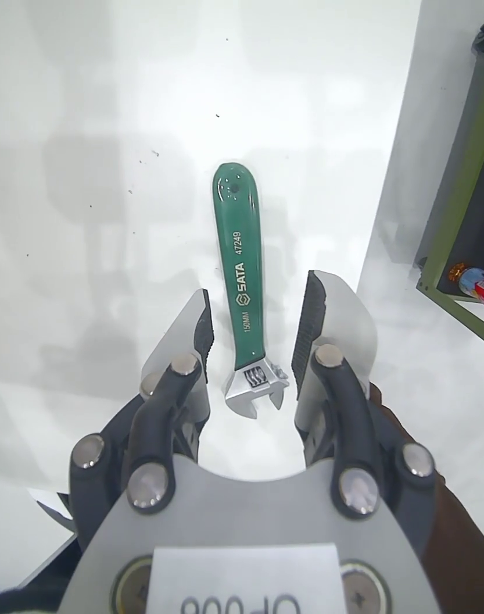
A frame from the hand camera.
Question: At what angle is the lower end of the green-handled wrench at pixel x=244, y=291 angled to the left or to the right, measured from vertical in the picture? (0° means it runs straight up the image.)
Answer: to the right by 6°

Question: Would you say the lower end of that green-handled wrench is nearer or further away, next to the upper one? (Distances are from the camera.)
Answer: further away

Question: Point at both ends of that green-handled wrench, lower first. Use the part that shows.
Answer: x=258, y=417 and x=231, y=162

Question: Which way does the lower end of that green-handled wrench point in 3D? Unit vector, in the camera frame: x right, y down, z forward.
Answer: [0.10, 0.88, 0.46]

